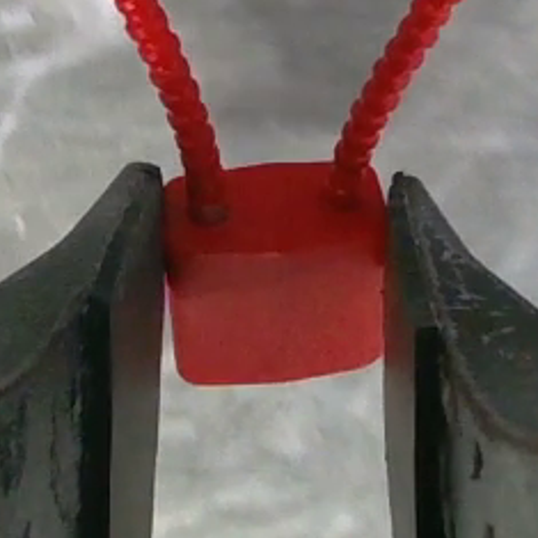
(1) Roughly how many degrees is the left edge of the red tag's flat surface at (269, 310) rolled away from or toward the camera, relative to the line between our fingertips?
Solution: 7° toward the camera
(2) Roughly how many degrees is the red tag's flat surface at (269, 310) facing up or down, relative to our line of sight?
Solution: 50° down
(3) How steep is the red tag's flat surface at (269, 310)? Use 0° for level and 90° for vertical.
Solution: 1°
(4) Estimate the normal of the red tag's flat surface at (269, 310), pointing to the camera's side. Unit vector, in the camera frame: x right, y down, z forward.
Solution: x=0.07, y=0.74, z=-0.67
